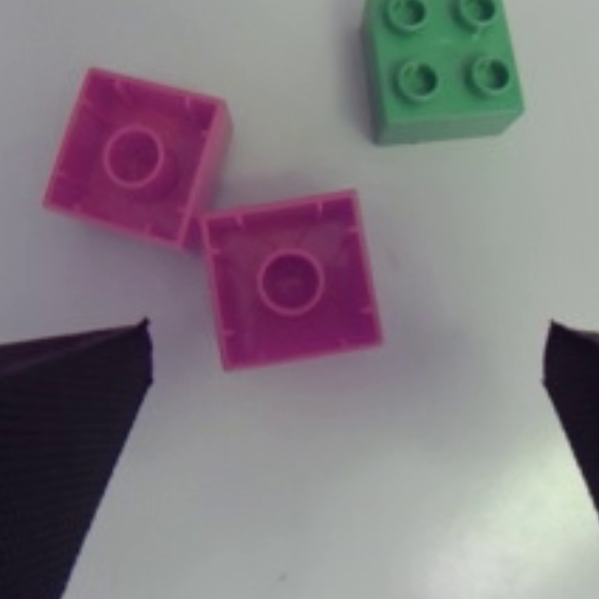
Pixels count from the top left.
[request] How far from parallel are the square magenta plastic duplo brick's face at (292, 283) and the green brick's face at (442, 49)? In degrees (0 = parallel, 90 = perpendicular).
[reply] 3 deg
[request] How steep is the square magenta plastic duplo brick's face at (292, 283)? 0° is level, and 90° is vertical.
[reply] 1 deg
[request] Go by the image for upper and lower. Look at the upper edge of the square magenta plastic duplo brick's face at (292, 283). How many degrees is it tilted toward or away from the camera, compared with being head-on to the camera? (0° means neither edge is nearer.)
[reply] 2 deg away
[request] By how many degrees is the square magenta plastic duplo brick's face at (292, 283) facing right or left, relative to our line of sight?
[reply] 0 deg
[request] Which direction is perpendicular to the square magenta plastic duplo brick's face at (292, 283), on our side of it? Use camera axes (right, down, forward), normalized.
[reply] [0.01, -0.01, -1.00]
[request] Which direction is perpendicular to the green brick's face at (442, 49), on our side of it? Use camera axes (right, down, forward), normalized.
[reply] [-0.03, -0.03, -1.00]
